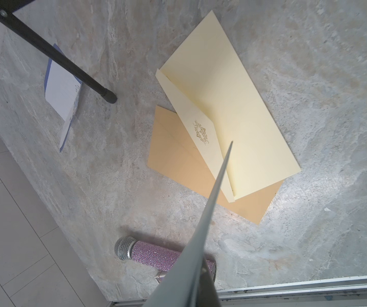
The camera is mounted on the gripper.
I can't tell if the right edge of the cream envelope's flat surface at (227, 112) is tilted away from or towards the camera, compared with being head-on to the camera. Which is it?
Towards.
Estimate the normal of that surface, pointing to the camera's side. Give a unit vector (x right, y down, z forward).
x=-0.45, y=0.28, z=-0.85
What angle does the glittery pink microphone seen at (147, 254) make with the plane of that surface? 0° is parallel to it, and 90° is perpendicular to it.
2 deg.
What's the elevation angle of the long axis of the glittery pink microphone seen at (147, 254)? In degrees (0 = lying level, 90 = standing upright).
3 deg.
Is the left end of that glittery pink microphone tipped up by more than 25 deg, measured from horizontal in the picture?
No.
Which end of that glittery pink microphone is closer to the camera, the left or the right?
Right.
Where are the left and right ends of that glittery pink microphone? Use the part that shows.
(115, 244) and (178, 263)
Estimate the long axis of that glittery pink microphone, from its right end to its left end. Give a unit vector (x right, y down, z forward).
x=-0.90, y=-0.02, z=0.43
